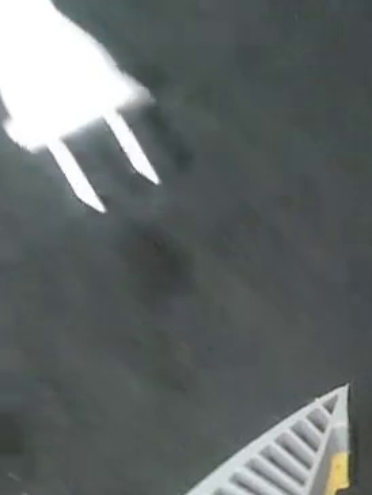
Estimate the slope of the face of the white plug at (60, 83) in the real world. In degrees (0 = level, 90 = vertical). 1 degree
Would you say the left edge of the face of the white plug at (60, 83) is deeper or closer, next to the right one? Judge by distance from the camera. deeper
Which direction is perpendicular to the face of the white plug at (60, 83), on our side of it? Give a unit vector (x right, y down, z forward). [-0.31, 0.28, -0.91]
